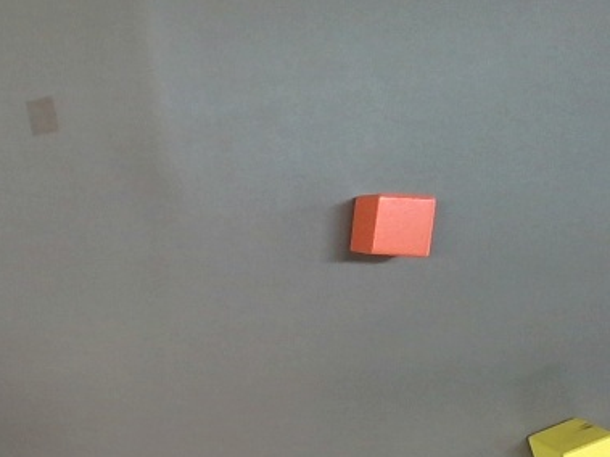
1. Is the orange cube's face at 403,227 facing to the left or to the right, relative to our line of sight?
right
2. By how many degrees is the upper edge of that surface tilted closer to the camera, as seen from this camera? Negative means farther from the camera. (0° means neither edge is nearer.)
-2
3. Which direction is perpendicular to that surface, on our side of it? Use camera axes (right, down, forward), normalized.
(0.29, -0.04, -0.96)
